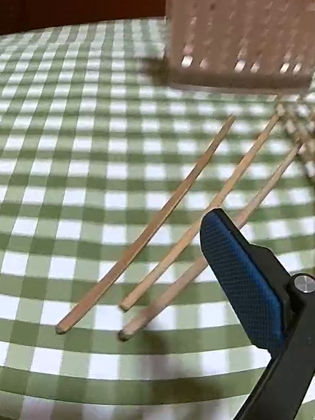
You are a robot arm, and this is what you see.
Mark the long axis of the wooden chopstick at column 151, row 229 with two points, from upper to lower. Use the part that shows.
column 233, row 116 and column 57, row 332

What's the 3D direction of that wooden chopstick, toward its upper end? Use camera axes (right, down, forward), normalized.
x=0.51, y=-0.62, z=0.60

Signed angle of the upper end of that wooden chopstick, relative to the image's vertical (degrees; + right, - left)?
39

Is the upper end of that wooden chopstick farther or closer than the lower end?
Farther.

